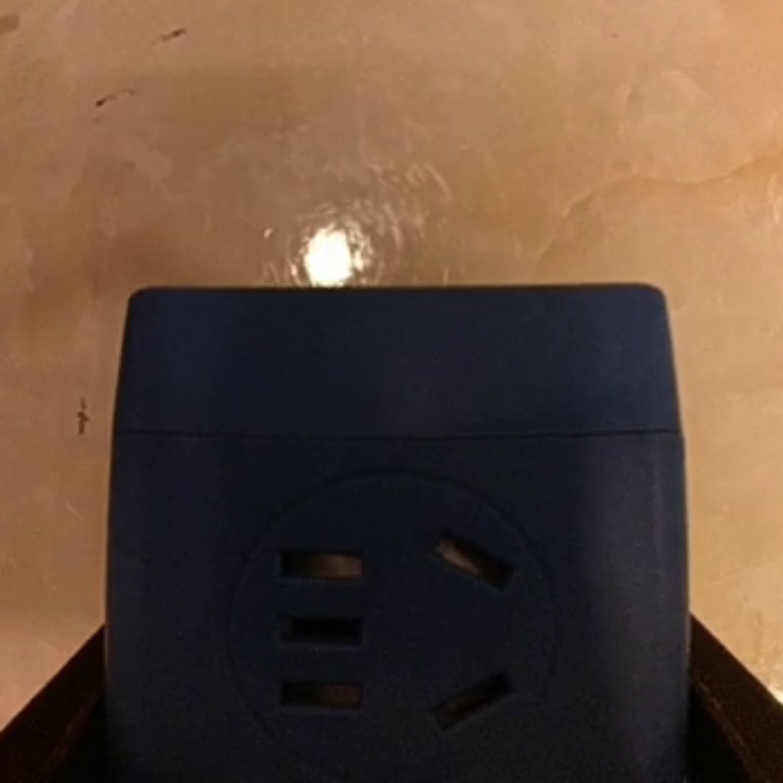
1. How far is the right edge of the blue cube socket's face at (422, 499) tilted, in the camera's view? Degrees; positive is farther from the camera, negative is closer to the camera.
0
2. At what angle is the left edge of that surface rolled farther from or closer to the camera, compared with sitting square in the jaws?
2° farther from the camera.
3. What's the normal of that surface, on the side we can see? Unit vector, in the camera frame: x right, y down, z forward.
x=-0.03, y=-0.17, z=-0.99
